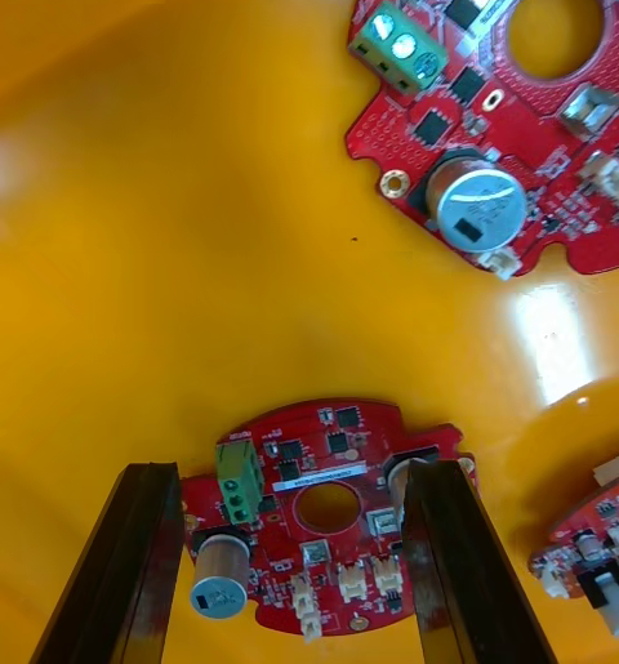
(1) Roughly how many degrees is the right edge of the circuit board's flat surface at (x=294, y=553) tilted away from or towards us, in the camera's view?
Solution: Away by 2°.
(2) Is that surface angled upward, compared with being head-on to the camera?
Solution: Nope.
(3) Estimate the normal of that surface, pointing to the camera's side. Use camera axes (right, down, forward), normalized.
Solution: [0.05, 0.45, -0.89]
